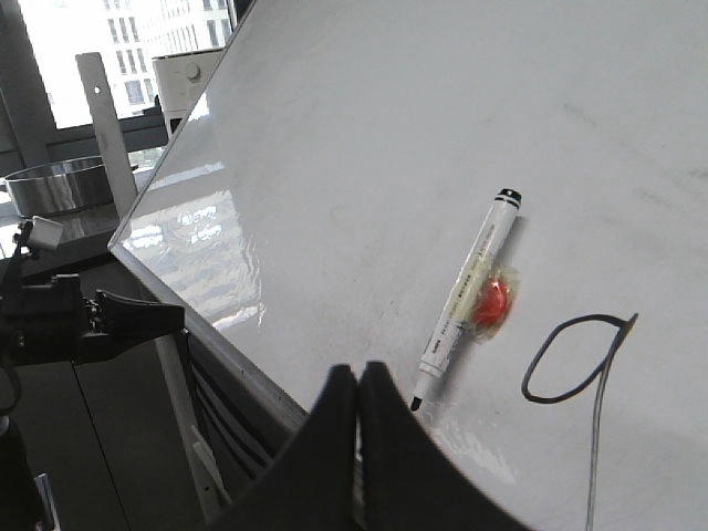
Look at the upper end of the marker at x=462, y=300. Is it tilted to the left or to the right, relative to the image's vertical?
to the right
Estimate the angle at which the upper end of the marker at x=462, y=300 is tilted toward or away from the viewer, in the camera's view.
away from the viewer by 10 degrees
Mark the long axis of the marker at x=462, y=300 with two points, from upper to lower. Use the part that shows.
x=512, y=189 and x=413, y=410
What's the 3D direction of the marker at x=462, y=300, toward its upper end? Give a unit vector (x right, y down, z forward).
[0.44, -0.89, 0.13]
